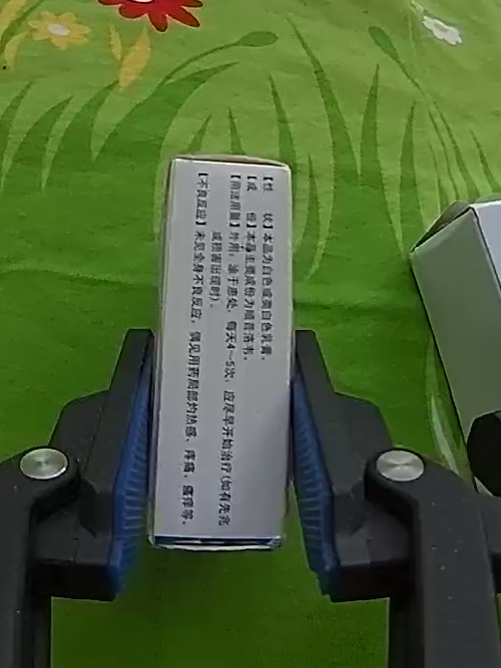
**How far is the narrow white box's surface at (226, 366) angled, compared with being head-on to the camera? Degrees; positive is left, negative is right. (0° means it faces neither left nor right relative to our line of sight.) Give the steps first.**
Normal (right, down, forward): (0.16, -0.16, -0.97)
Result: -7

